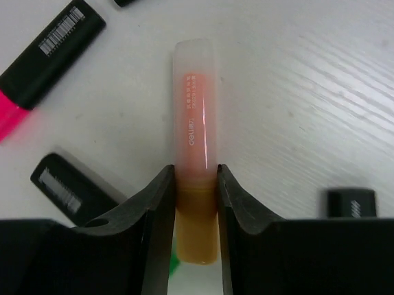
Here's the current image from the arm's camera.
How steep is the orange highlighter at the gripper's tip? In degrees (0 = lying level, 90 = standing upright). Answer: 7°.
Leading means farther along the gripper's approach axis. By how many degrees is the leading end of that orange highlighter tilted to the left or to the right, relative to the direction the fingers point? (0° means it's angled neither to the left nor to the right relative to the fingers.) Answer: 0°.
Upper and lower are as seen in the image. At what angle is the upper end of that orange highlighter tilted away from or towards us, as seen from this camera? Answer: 3° away.
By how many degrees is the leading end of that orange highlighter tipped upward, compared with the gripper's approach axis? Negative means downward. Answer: 35
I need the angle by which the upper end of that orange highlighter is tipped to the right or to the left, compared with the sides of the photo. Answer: 0°.
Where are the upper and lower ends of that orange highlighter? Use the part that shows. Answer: (195,39) and (196,264)
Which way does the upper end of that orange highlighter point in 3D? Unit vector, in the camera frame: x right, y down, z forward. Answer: (-0.01, -1.00, 0.05)
